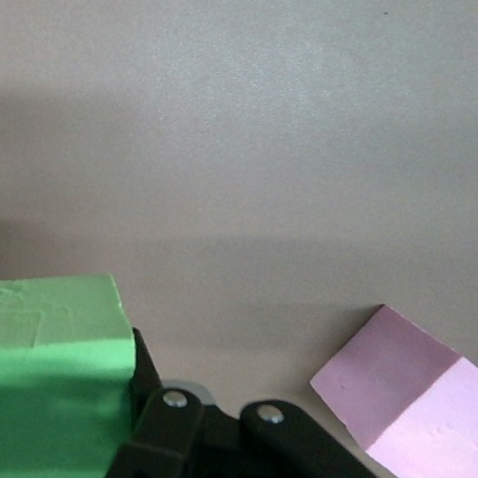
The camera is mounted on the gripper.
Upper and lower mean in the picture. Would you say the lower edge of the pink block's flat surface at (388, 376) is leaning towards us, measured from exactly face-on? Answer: yes
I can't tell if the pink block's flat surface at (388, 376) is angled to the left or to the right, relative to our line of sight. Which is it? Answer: left
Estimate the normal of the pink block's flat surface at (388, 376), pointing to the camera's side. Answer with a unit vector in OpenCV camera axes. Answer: (-0.71, -0.58, -0.41)
